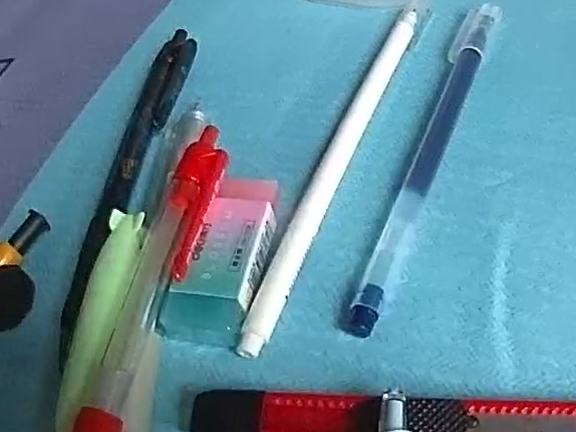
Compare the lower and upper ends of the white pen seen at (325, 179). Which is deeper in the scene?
upper
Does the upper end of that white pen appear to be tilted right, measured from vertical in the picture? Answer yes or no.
yes
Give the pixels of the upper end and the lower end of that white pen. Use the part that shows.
(413, 8) and (245, 356)
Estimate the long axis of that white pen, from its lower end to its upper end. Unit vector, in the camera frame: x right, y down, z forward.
x=0.37, y=-0.76, z=0.54
